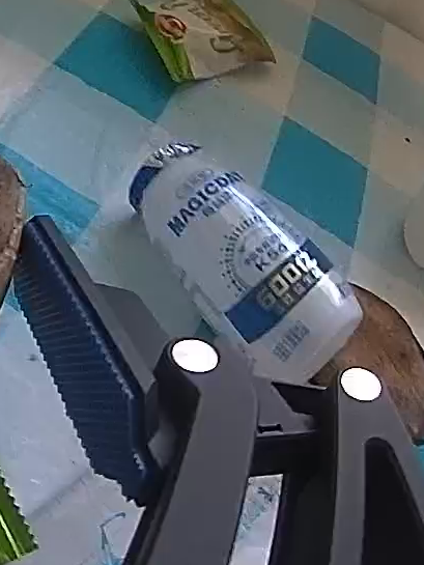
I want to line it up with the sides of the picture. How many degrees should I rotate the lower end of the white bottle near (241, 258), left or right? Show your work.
Ends: lower (324, 363); upper (151, 155)
Result: turn it 40 deg left
